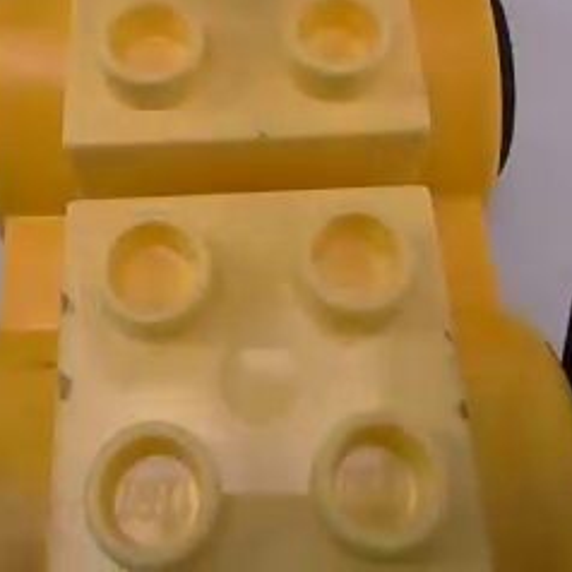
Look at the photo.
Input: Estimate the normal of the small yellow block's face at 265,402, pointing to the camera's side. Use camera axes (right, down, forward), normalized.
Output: [0.01, -0.30, -0.95]
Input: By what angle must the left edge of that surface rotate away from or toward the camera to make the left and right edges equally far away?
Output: 0°
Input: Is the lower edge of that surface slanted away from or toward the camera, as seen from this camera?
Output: Toward the camera
